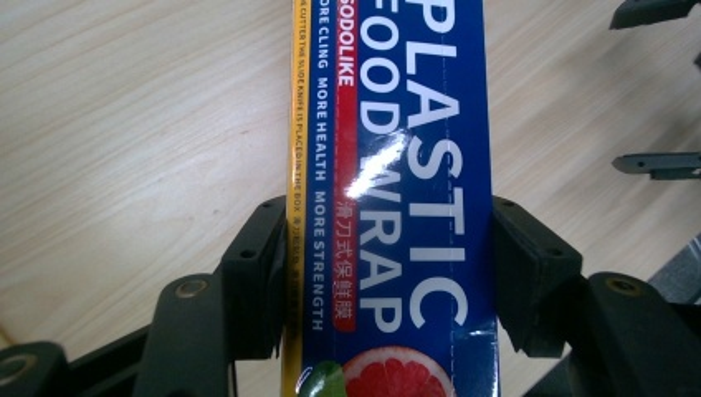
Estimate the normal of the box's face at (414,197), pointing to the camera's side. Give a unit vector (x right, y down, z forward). x=0.10, y=-0.18, z=-0.98
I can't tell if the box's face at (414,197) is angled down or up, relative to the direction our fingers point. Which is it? Up
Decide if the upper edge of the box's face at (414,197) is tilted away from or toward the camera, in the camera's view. Away
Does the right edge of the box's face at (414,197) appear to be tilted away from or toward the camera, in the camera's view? Away
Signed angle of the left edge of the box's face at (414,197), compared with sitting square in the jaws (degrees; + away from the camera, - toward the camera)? -6
